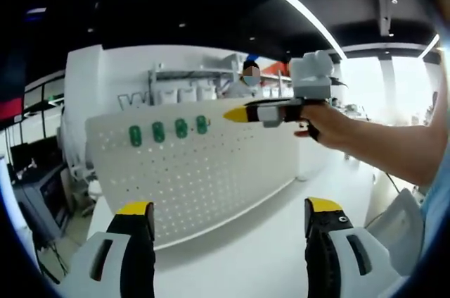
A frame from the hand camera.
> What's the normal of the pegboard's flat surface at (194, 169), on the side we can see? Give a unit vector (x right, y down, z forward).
(0.55, 0.16, -0.82)
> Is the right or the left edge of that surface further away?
The right edge
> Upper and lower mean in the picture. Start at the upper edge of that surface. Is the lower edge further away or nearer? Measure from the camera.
Further away
